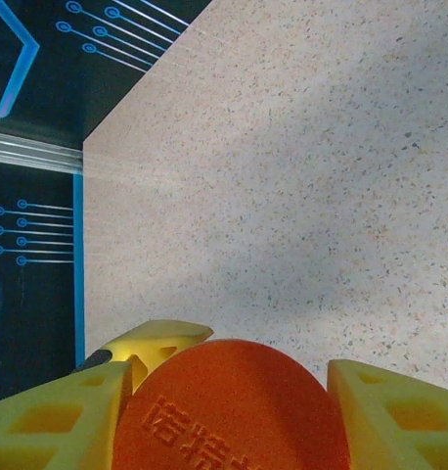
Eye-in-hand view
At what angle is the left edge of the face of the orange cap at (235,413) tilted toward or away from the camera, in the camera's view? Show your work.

Normal (right, down, forward): x=-0.03, y=-0.55, z=-0.84
Result: 0°

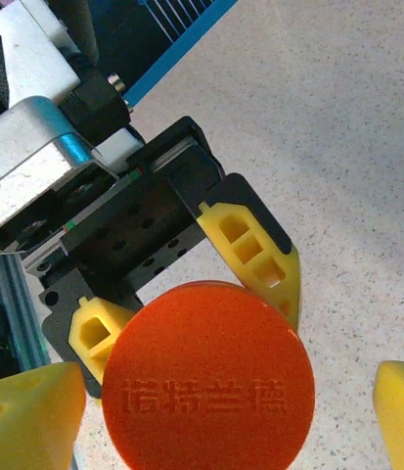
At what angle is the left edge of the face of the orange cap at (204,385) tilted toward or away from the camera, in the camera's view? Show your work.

Normal (right, down, forward): x=-0.04, y=-0.14, z=-0.99
Result: 2° away

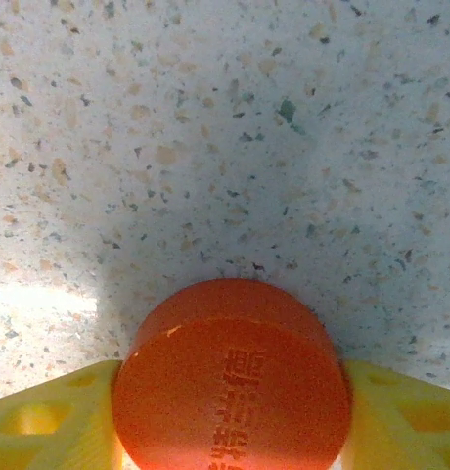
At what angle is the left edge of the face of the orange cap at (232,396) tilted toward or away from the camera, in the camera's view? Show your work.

Normal (right, down, forward): x=-0.04, y=0.23, z=-0.97
Result: 2° away

